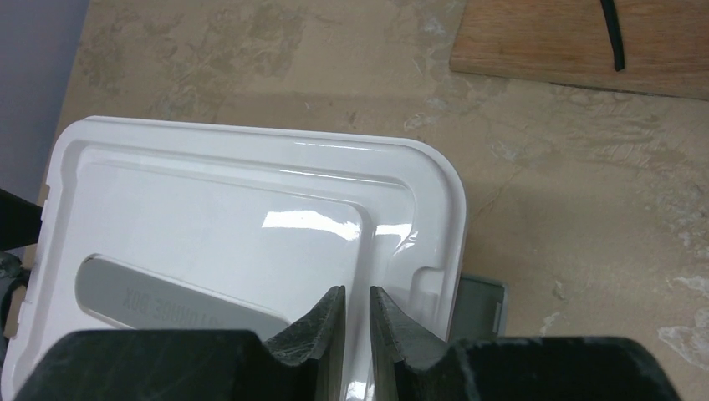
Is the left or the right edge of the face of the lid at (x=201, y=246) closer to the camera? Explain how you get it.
Normal (right, down, forward): [-0.39, -0.16, -0.91]
Result: The right edge
